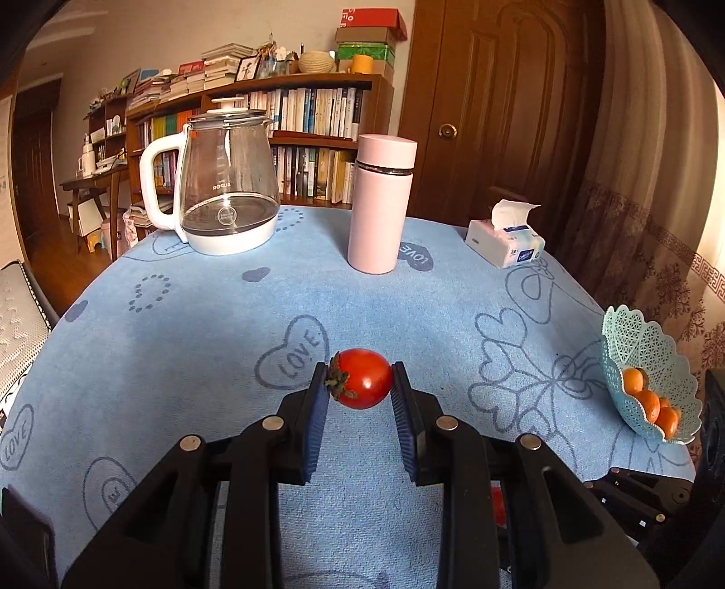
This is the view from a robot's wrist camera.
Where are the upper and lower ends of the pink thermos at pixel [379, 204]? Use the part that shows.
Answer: [387, 135] and [371, 274]
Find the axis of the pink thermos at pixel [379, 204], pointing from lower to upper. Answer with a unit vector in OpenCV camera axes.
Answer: x=0.09, y=-0.80, z=-0.60
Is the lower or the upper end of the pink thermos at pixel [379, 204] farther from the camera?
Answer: The lower end
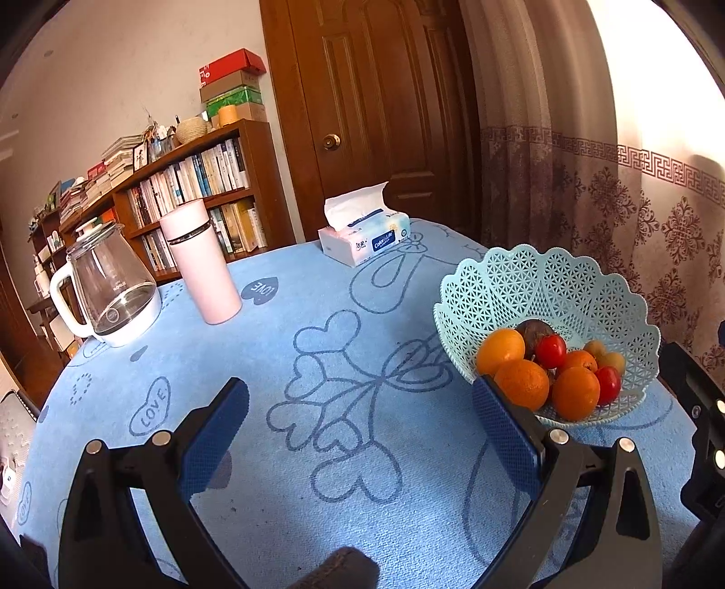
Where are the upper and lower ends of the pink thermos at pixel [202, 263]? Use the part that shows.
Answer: [182, 204] and [226, 321]
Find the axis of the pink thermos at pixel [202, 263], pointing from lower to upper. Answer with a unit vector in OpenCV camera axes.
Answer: x=-0.13, y=-0.84, z=-0.53
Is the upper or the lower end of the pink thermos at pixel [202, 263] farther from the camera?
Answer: The lower end
